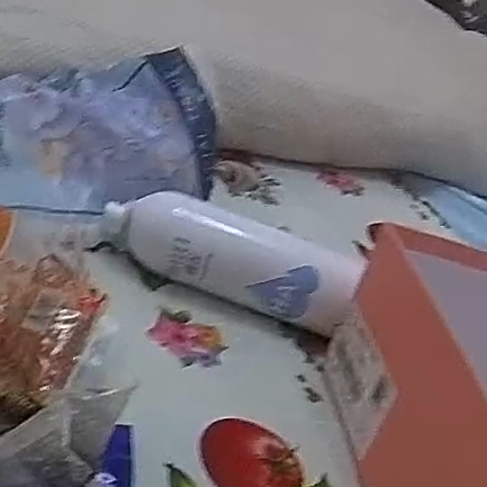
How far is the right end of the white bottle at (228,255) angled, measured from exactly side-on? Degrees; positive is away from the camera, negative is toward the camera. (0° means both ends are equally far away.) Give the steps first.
Ends: right (352,305); left (102,210)
Axis, left to right (right, down, forward): x=0.94, y=0.32, z=0.09
Result: 5
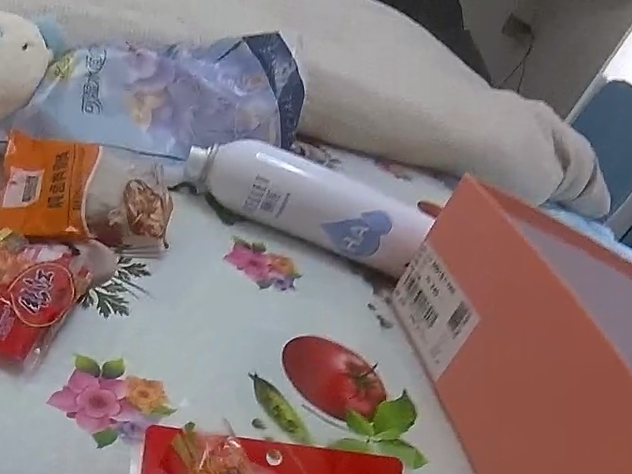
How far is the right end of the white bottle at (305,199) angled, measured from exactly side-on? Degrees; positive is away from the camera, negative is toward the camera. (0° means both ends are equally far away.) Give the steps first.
Ends: right (419,251); left (189,154)
Axis, left to right (right, down, forward): x=0.91, y=0.40, z=0.15
Result: 7
